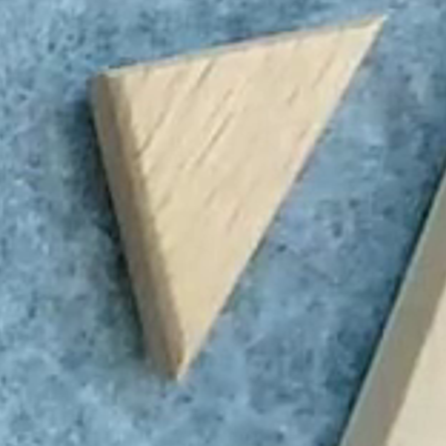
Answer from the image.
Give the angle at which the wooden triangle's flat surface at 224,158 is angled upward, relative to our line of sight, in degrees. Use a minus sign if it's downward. 7
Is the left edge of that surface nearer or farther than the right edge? nearer
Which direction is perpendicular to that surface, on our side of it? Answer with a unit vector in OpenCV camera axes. [0.46, -0.06, -0.89]
